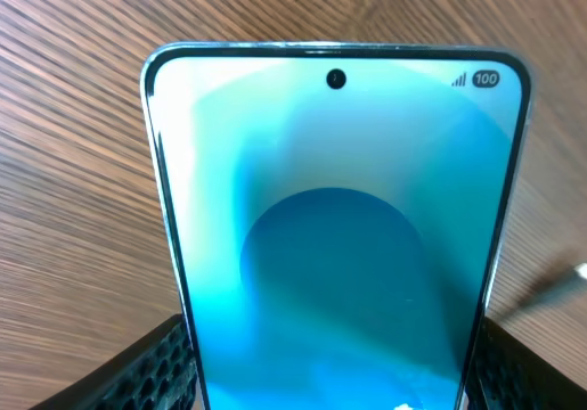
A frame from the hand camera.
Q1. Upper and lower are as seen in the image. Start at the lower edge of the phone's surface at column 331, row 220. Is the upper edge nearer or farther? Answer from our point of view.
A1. nearer

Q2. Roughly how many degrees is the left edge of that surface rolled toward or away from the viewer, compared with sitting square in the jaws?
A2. 2 degrees away

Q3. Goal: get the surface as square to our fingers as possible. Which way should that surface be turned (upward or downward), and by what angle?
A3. turn it 3 degrees down

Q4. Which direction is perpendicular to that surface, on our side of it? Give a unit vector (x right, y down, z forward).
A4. [-0.13, 0.39, -0.91]

